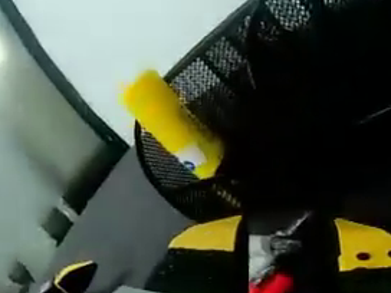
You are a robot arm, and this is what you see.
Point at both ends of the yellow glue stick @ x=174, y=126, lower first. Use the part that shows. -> x=218, y=169 and x=133, y=81
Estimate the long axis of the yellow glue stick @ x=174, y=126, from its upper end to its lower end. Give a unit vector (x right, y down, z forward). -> [0.70, 0.67, 0.25]
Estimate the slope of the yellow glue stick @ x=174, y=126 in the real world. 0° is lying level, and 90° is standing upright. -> 89°
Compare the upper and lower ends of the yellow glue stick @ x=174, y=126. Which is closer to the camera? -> Upper
